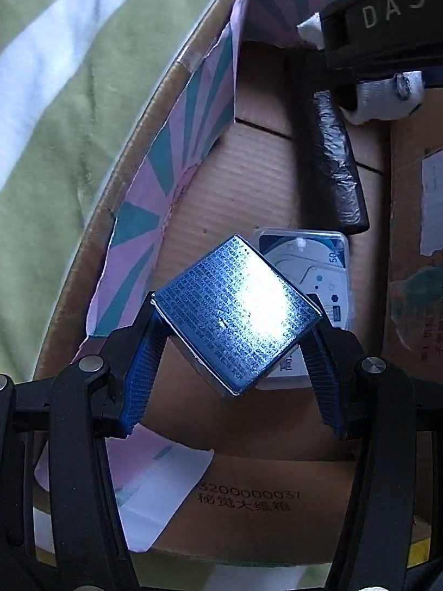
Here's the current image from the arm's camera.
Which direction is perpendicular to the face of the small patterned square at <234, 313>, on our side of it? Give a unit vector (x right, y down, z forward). x=-0.04, y=-0.32, z=-0.95
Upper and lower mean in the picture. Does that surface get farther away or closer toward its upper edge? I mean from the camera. farther away
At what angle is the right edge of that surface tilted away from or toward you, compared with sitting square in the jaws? toward by 1°
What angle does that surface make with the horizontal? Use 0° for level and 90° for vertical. 20°
